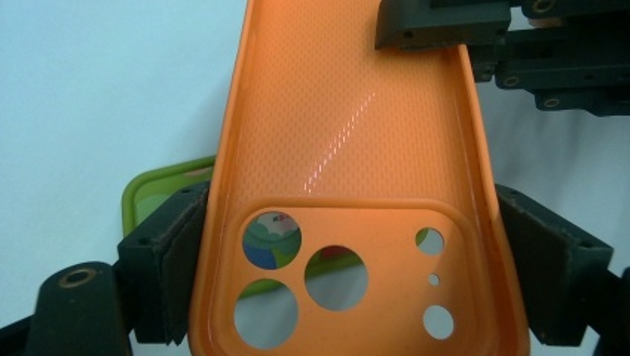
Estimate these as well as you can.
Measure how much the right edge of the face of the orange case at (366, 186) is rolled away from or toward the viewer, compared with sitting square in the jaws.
toward by 2 degrees

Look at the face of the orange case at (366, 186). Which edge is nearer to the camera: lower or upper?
lower

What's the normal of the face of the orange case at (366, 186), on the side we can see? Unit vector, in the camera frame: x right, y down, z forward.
x=-0.03, y=-0.40, z=-0.92

